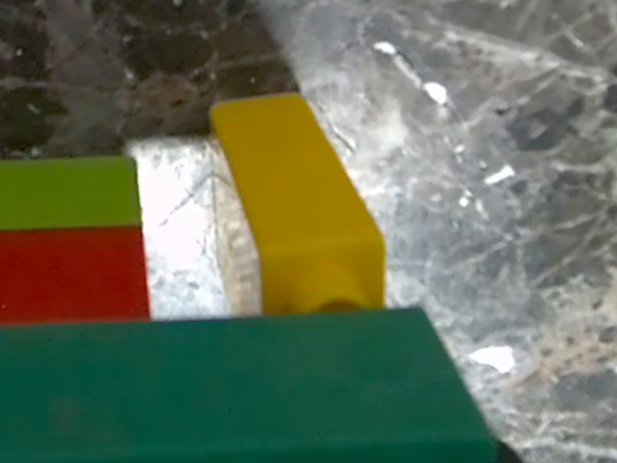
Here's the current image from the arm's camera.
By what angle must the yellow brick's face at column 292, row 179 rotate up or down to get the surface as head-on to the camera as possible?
Turn it down by 58°
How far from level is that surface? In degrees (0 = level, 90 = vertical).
89°
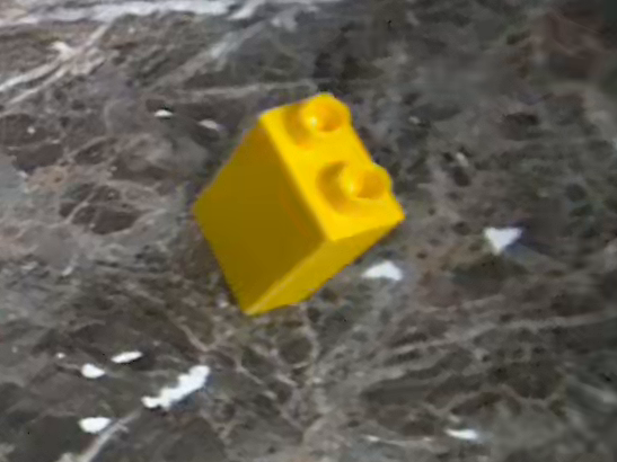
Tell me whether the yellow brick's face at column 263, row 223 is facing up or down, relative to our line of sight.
Down
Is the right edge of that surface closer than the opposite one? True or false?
True
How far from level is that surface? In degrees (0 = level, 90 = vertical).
89°
